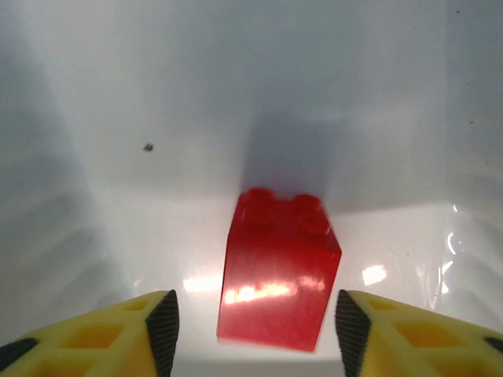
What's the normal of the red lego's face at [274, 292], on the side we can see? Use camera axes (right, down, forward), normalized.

[-0.08, 0.34, -0.94]

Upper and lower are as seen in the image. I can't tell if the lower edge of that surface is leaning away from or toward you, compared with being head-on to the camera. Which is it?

away

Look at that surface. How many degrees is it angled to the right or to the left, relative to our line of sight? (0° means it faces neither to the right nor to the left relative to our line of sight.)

left by 1°

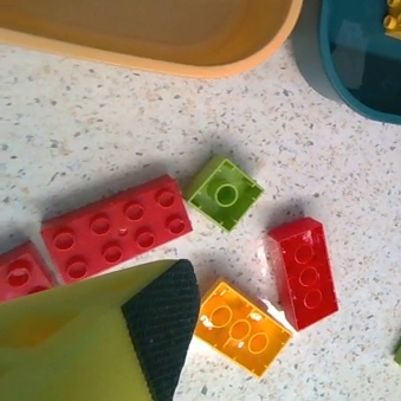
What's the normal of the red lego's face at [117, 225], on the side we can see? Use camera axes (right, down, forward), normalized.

[0.24, 0.19, -0.95]

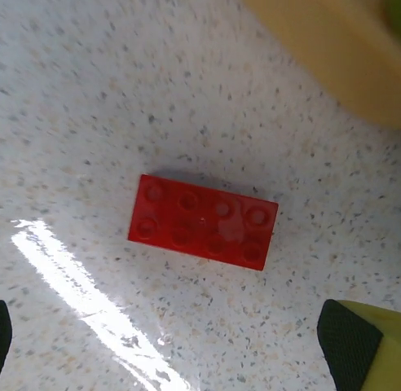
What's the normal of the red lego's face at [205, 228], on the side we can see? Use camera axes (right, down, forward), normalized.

[0.07, -0.03, -1.00]

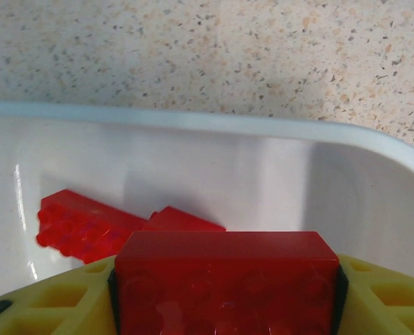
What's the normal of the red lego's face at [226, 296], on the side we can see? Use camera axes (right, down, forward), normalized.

[-0.06, 0.06, -1.00]

